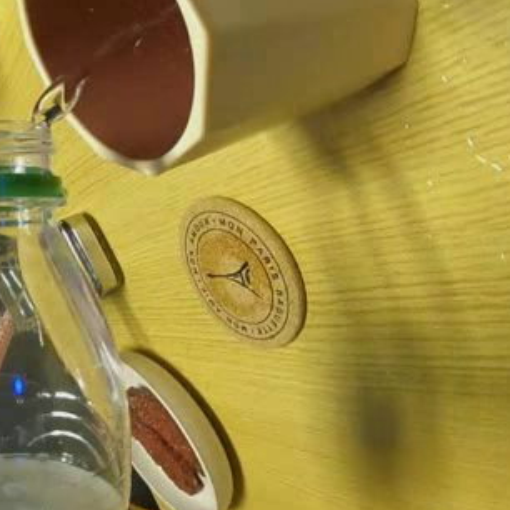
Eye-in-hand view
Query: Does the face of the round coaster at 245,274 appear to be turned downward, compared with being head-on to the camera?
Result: Yes
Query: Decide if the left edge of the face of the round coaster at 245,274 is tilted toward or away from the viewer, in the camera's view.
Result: Away from the viewer
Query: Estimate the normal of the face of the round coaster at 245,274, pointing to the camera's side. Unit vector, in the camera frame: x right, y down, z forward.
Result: (-0.74, 0.37, -0.57)
